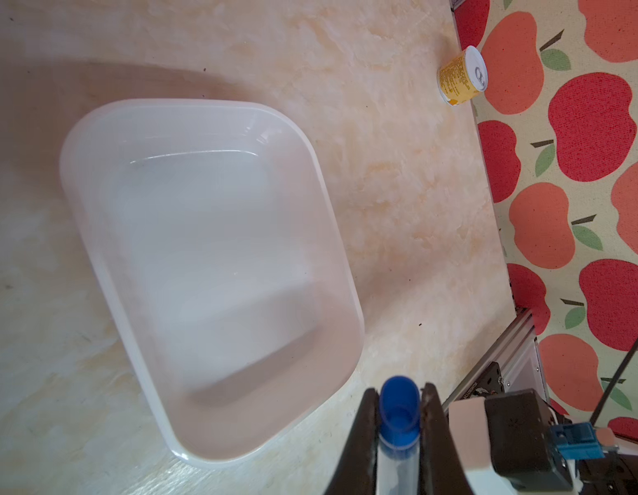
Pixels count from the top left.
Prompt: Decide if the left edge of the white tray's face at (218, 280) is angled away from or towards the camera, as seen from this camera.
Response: Towards.

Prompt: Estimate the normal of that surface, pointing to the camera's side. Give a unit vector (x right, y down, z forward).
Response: [0.46, -0.09, -0.88]

